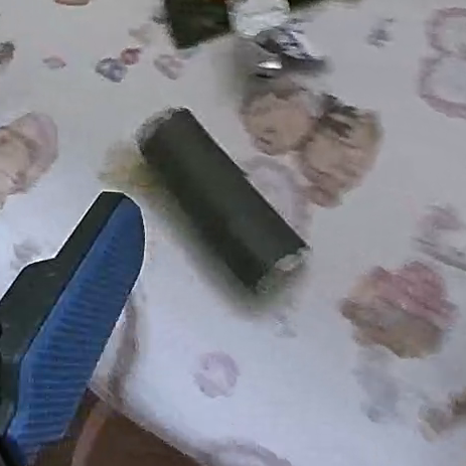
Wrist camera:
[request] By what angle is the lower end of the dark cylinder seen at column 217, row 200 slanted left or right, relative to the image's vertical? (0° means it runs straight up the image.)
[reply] right by 39°
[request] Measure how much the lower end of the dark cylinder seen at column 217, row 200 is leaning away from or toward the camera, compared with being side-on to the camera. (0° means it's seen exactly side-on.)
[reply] toward the camera by 26°
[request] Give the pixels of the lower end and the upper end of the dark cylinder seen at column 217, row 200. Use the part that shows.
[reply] column 284, row 278 and column 153, row 118
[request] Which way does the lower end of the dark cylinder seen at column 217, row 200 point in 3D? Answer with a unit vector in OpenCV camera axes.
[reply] x=0.59, y=0.72, z=-0.38
